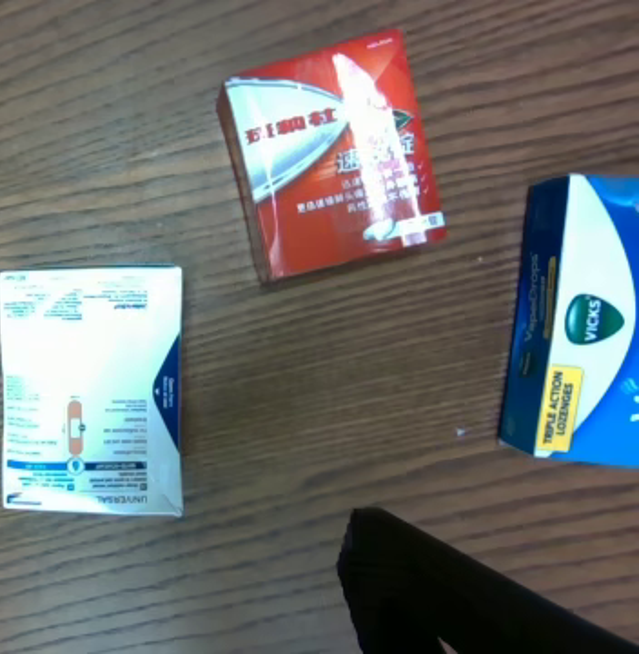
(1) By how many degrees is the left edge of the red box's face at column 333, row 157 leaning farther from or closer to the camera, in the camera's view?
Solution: closer to the camera by 14 degrees
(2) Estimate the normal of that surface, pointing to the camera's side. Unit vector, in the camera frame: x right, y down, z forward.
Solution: [0.23, 0.06, -0.97]
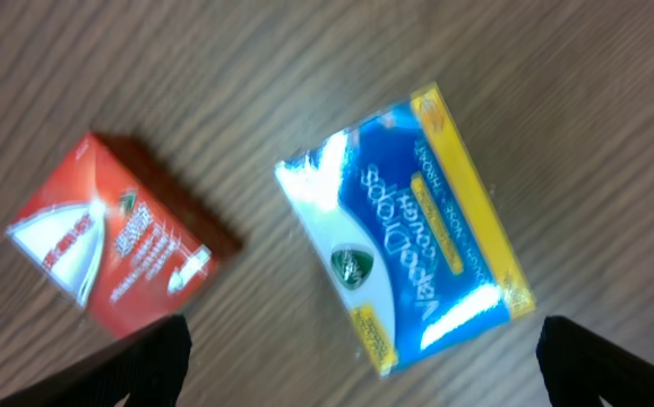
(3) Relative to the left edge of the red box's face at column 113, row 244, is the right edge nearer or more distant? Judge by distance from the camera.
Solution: nearer
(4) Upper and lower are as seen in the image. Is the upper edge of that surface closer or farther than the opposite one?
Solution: closer
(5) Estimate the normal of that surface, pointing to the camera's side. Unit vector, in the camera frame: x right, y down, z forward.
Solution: [-0.16, 0.15, -0.98]
